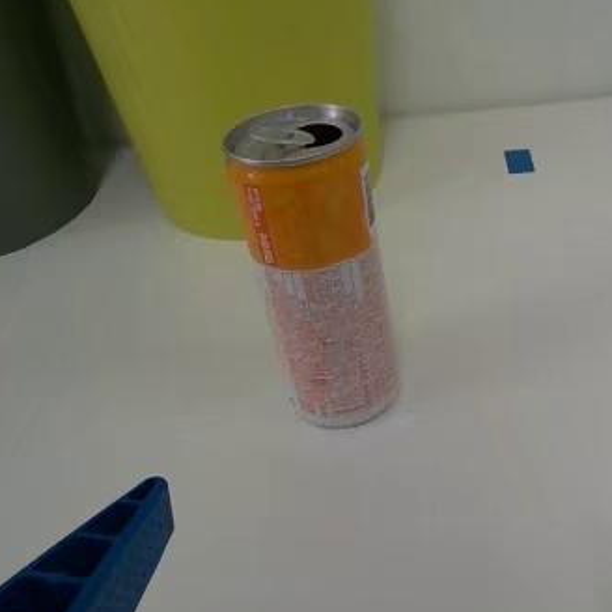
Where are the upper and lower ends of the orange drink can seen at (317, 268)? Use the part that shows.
(280, 108) and (355, 424)

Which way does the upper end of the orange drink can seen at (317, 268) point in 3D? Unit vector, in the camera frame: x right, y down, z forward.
[-0.21, -0.80, -0.56]

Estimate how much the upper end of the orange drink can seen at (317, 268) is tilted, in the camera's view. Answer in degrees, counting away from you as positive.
-33

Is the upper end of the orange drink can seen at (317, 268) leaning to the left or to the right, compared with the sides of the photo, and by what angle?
13 degrees left

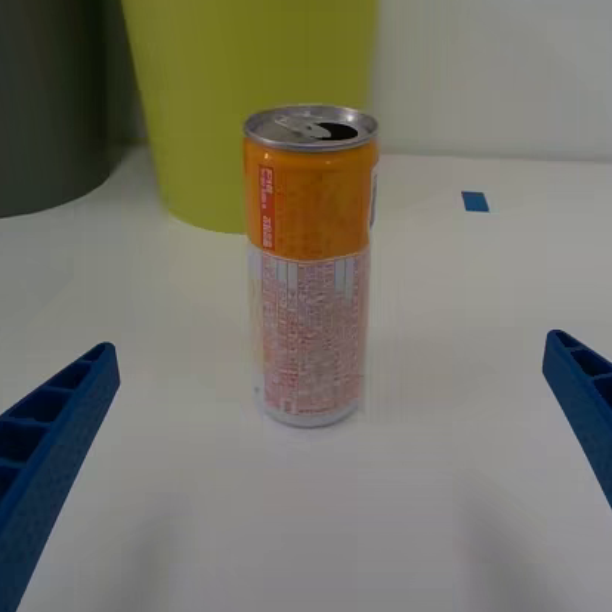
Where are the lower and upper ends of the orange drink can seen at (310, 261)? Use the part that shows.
(307, 426) and (314, 105)

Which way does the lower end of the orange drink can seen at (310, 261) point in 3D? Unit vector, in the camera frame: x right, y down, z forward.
[-0.01, 0.80, 0.59]

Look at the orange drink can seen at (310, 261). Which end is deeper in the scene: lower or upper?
lower

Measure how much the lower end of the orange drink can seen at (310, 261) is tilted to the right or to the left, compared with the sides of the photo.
1 degree left

